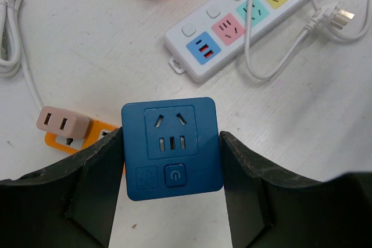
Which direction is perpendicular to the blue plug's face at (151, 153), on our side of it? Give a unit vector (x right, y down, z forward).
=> (0.10, -0.15, -0.98)
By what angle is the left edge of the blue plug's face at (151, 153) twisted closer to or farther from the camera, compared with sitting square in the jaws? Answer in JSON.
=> {"direction": "closer", "degrees": 5}
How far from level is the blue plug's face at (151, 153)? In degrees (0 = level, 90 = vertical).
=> 6 degrees
